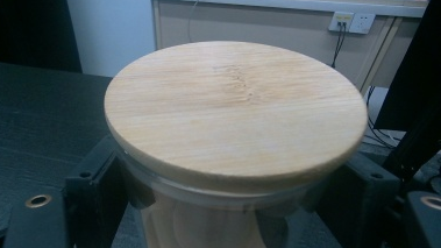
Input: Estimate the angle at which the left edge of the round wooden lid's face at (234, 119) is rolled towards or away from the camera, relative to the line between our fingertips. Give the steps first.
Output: Normal (right, down, forward): [0.09, -0.75, -0.65]
Line between the fingertips: [0.99, 0.01, 0.11]
Result: 1 deg towards the camera
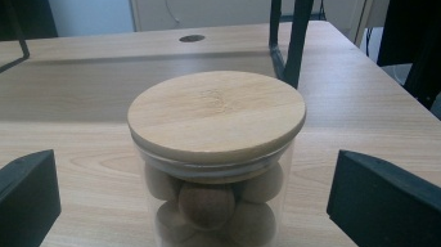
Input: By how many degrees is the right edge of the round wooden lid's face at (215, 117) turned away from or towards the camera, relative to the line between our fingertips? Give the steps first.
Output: Normal (right, down, forward): [0.00, -0.85, -0.52]
Line between the fingertips: [0.98, 0.01, 0.19]
Result: 6 deg towards the camera
